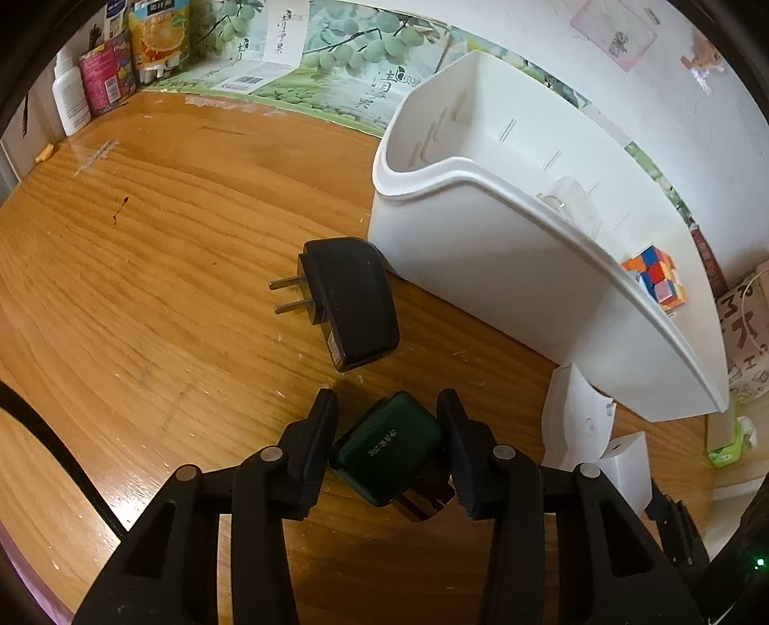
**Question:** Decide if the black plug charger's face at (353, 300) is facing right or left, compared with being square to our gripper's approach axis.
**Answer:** right

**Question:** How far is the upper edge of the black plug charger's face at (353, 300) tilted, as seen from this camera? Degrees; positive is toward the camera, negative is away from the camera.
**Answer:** -24

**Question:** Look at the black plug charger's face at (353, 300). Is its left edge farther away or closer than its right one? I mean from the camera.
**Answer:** closer

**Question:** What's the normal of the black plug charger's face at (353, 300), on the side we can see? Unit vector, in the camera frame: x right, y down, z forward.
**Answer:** (0.33, -0.36, -0.87)

